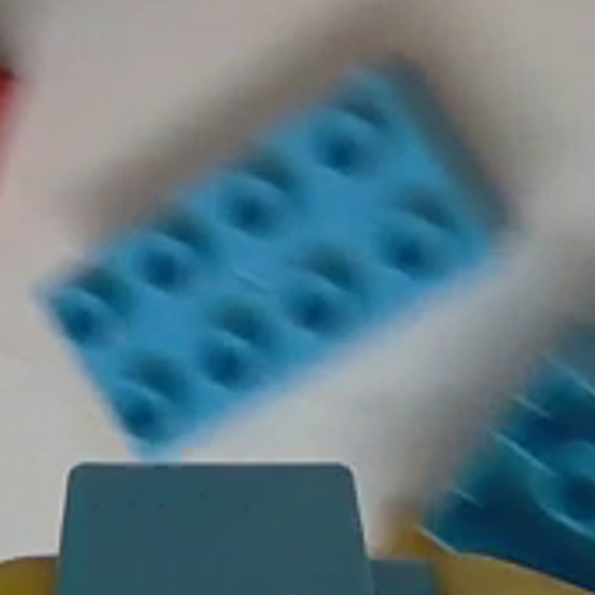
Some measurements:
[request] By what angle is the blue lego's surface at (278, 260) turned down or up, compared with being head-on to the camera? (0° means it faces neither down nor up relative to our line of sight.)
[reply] 15° down.
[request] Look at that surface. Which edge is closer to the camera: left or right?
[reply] Right.
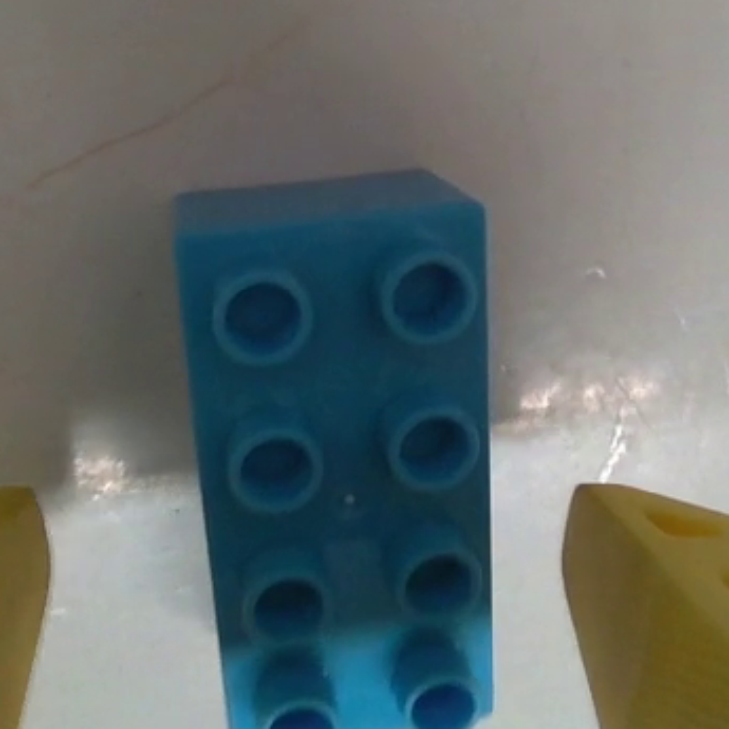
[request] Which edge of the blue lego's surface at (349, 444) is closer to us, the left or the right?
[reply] Left.
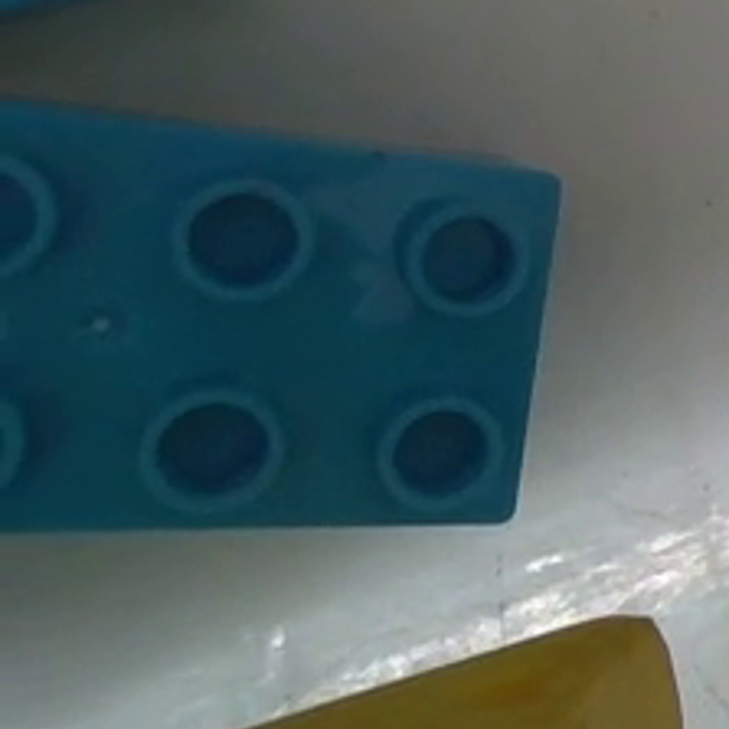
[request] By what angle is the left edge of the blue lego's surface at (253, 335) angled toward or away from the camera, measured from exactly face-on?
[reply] 2° toward.
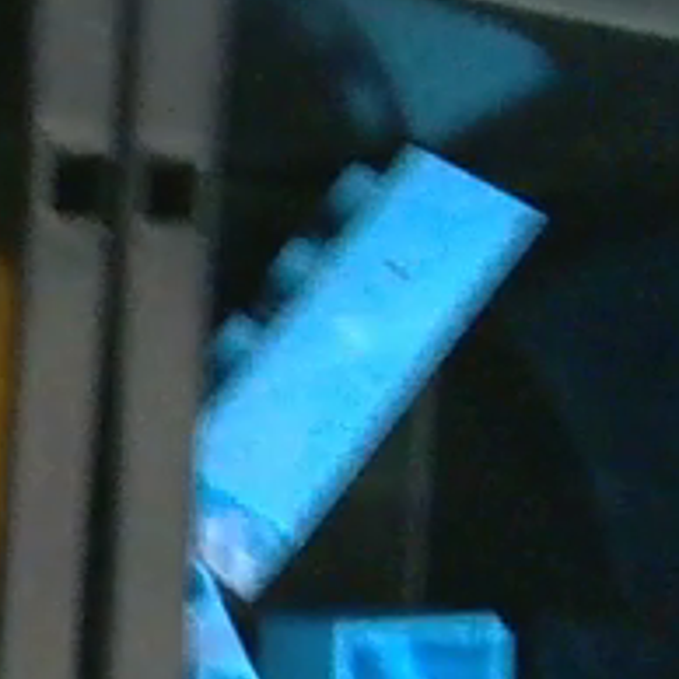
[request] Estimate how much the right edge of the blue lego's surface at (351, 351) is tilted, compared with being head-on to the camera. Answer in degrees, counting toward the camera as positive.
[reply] -22
